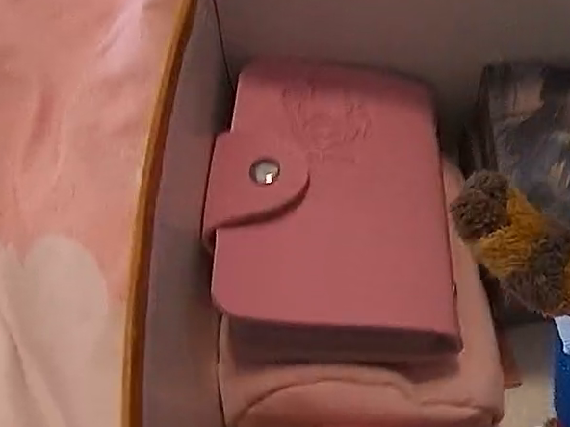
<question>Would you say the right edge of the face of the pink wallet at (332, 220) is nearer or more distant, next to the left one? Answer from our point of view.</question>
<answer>More distant</answer>
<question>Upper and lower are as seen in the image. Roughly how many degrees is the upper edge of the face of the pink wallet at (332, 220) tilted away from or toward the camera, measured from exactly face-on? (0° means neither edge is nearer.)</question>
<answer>Away by 36 degrees</answer>
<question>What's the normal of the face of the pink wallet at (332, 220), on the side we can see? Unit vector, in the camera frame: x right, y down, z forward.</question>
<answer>(0.10, -0.58, -0.81)</answer>
